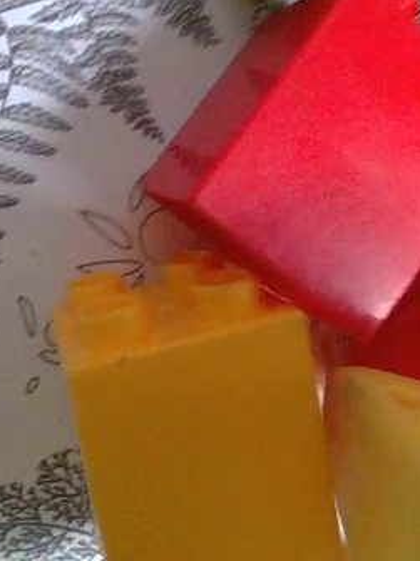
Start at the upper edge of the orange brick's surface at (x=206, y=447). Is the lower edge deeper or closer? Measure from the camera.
Deeper.
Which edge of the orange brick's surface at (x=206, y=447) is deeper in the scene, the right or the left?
Right.
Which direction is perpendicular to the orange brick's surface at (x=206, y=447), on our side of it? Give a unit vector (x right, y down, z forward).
(0.24, 0.22, -0.94)
